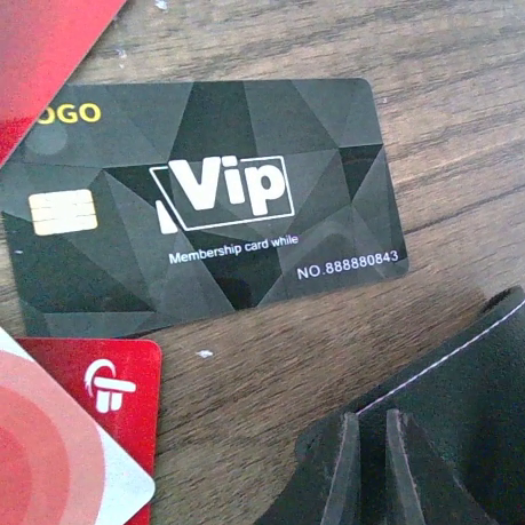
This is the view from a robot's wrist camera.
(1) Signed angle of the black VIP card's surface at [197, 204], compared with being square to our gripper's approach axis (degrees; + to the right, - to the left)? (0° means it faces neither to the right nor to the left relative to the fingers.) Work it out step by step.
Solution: Normal (right, down, forward): [0.15, -0.13, -0.98]
Fingers: [0.22, -0.39, 0.90]
Result: 25
